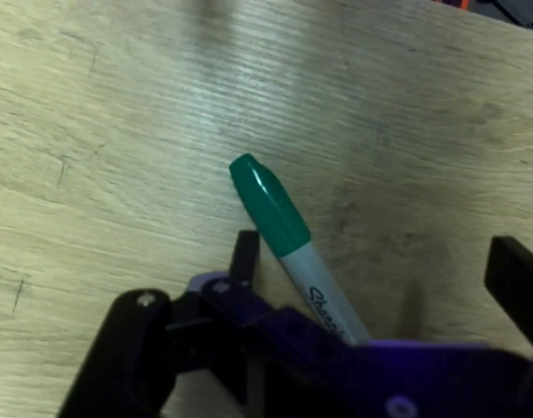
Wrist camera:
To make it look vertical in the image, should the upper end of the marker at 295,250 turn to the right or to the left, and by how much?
Turn it 32° right.
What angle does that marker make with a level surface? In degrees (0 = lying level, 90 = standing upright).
3°.
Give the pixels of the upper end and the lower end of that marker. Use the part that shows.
238,158 and 356,347
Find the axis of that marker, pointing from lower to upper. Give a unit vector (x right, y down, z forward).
(-0.53, -0.85, -0.04)
